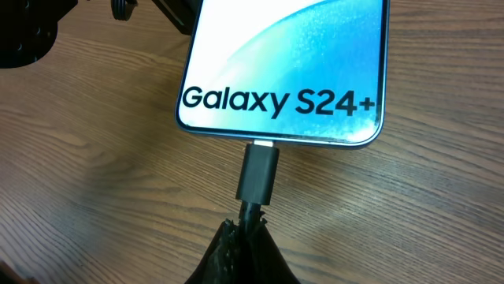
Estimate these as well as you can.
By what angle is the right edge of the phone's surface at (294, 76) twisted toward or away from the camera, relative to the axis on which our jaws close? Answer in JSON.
{"direction": "toward", "degrees": 14}
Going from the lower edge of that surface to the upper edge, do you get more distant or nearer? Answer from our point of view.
more distant
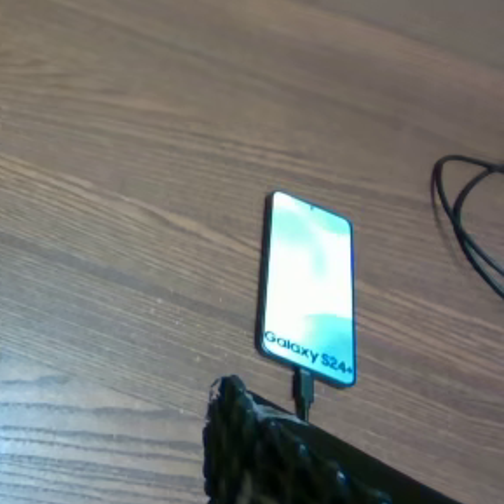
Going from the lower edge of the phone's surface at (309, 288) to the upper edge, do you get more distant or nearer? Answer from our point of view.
more distant
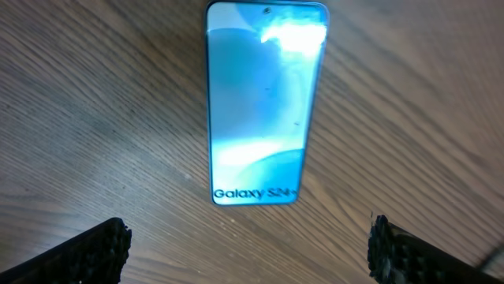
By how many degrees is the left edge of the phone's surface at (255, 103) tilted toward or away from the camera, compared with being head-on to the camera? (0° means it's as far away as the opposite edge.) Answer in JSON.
{"direction": "toward", "degrees": 6}
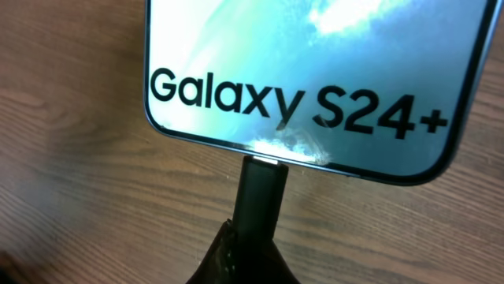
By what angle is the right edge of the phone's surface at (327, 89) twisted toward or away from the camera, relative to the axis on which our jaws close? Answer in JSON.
{"direction": "toward", "degrees": 20}
